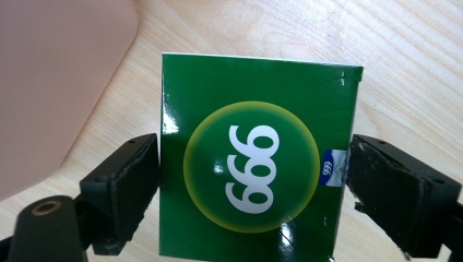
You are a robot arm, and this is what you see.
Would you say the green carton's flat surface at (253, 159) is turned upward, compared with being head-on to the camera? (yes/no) No
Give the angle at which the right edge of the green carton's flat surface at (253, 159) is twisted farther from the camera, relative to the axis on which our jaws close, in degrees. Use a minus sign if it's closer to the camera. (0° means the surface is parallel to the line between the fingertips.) -4
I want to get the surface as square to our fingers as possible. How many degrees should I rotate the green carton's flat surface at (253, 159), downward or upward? Turn it 8 degrees down
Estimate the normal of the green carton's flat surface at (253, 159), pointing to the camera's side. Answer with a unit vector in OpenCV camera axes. [-0.06, 0.18, -0.98]
